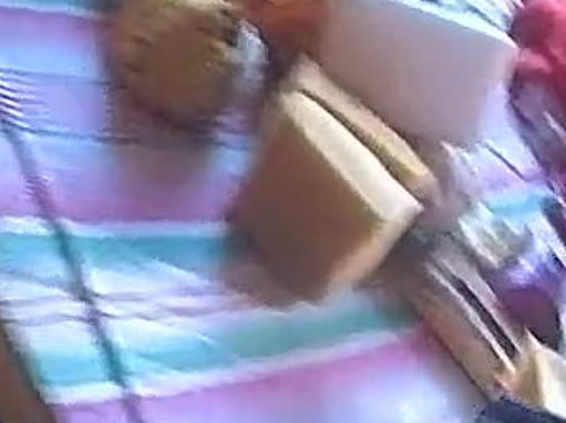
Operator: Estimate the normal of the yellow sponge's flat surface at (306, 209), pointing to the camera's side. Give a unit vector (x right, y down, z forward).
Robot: (-0.44, 0.35, -0.83)
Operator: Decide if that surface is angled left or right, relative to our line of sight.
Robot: left
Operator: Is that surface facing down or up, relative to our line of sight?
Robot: down
